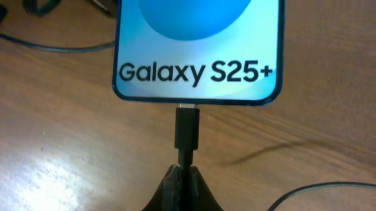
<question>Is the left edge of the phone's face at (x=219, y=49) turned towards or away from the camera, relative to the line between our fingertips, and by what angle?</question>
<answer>Away from the camera by 10 deg</answer>
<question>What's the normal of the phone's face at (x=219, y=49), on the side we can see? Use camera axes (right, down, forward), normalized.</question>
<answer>(-0.16, 0.01, -0.99)</answer>
